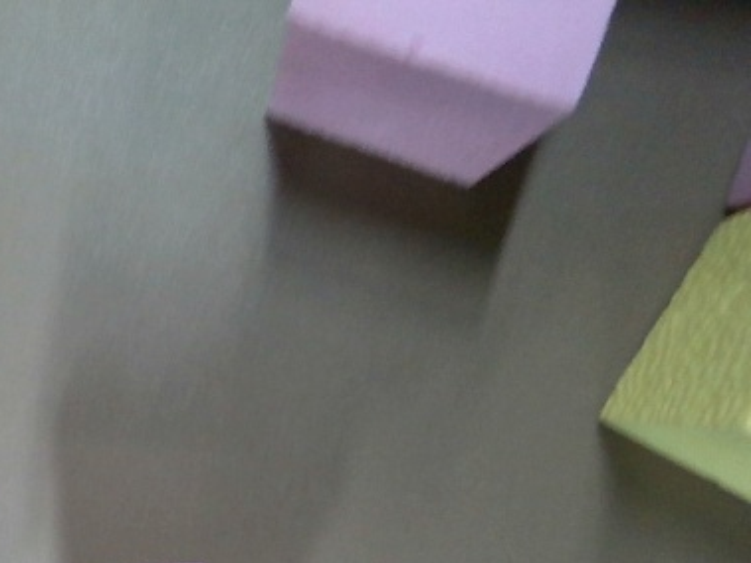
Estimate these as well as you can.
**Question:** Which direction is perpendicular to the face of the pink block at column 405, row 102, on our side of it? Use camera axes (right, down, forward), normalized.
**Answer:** x=-0.34, y=0.93, z=-0.16

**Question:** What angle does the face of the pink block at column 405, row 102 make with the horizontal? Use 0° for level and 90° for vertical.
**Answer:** 89 deg

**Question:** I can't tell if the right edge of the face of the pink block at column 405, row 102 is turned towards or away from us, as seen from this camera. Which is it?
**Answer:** Towards us

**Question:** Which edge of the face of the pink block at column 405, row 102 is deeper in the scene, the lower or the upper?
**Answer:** The lower edge

